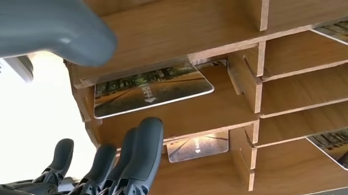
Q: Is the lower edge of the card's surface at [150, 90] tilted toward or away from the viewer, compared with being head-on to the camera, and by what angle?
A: toward by 63 deg
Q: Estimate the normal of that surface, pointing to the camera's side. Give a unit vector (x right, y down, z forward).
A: [-0.12, -0.87, -0.48]
